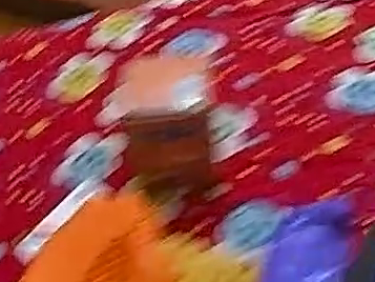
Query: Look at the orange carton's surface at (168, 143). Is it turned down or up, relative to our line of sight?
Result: Down
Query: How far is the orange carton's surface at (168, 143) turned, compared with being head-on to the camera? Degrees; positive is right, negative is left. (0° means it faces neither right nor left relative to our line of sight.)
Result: -3
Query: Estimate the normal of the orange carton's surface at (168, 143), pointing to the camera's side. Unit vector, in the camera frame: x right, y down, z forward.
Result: [-0.01, 0.67, -0.74]
